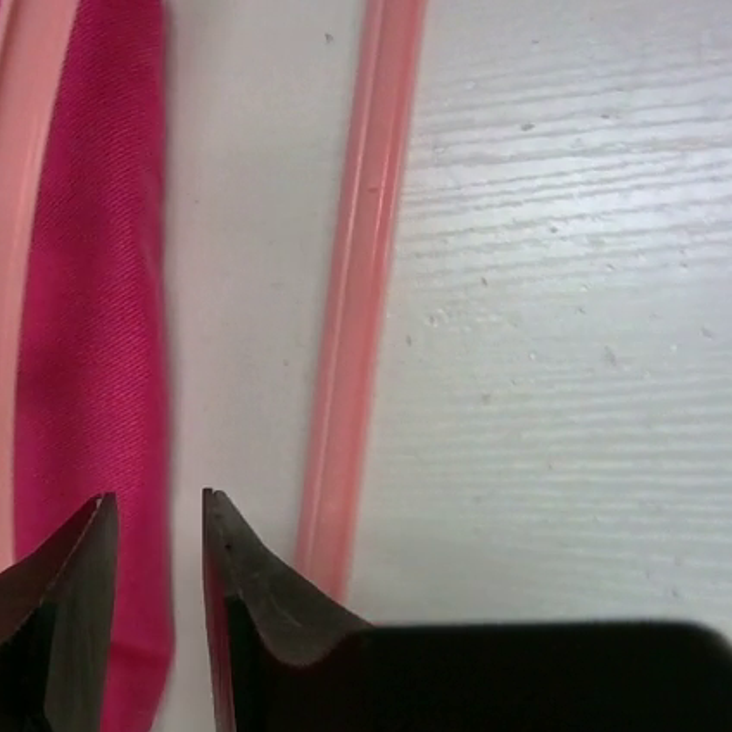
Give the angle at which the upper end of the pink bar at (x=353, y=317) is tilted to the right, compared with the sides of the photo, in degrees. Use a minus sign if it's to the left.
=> 8
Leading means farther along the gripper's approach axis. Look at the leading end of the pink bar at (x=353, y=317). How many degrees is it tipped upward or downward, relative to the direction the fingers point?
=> Up by 44 deg.
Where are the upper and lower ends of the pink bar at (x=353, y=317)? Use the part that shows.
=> (x=394, y=0) and (x=315, y=594)
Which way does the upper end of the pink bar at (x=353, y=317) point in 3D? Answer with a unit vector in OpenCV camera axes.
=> [0.12, -0.99, 0.03]
